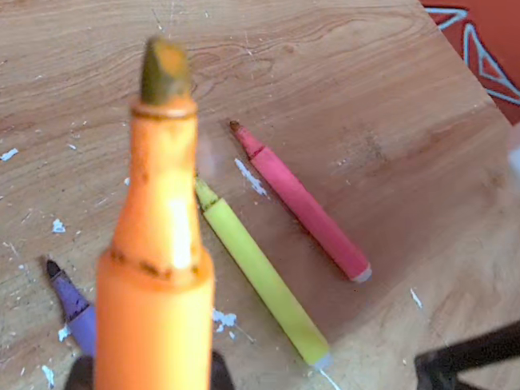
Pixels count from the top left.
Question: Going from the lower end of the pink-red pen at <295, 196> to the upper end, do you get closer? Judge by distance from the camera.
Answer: Yes

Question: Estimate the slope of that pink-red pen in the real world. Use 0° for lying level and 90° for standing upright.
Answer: 1°

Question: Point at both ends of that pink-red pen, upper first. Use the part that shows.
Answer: <230, 121> and <367, 279>

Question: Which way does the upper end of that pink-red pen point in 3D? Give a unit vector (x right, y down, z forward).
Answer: x=-0.66, y=-0.73, z=-0.14

